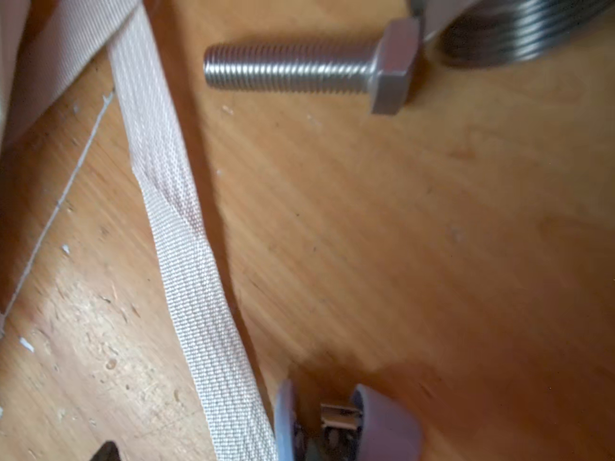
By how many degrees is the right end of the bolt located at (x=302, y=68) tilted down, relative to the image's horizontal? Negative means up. 1
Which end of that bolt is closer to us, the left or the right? Right
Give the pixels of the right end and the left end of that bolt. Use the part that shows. (x=413, y=70) and (x=203, y=67)
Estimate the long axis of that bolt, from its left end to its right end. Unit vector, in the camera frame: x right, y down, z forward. [0.95, 0.23, -0.20]
